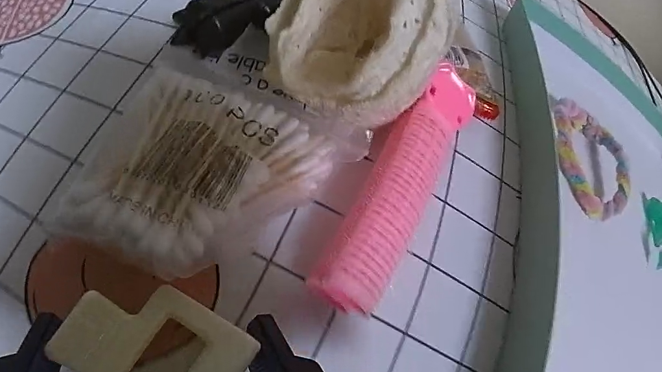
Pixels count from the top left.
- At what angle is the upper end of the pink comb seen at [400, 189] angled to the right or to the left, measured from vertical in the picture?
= right by 27 deg
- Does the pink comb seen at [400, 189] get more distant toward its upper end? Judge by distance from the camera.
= yes
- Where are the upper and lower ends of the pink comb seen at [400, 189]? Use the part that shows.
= [453, 66] and [332, 305]
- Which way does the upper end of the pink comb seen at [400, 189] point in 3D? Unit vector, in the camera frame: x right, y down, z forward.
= [0.49, -0.74, 0.46]
